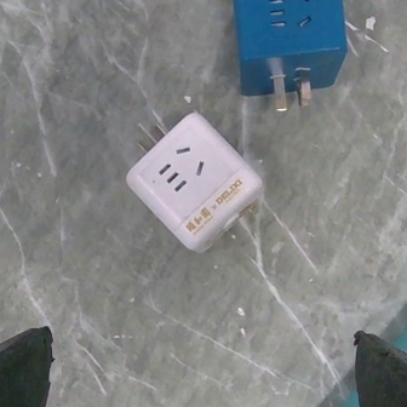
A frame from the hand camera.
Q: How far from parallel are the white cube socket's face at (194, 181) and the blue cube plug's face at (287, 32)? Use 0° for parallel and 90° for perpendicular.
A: 4°
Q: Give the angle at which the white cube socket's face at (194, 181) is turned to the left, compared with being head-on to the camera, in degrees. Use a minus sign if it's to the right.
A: 7
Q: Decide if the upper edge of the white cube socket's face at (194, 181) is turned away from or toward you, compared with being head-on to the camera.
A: Away
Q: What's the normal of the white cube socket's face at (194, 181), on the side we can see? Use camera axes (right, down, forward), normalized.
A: [-0.09, -0.16, -0.98]
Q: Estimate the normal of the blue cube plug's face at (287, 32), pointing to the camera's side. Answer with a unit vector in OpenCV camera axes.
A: [-0.07, -0.10, -0.99]
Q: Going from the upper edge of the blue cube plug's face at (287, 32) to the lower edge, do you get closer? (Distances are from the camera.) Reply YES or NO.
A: YES
